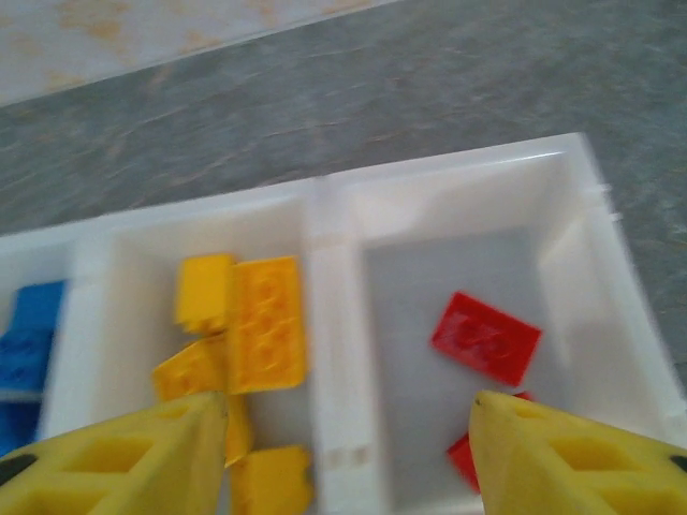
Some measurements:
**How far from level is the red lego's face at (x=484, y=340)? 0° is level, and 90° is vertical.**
13°

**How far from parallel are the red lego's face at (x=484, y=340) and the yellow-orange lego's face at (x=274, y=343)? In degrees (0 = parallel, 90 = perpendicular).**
11°

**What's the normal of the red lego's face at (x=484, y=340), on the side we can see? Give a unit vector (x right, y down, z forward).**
[-0.35, -0.22, -0.91]

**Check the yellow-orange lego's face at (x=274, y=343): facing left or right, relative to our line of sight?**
left

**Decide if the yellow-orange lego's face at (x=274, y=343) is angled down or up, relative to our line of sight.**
up

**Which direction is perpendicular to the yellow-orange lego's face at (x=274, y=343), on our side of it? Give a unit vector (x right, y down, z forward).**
[-0.21, -0.35, -0.91]

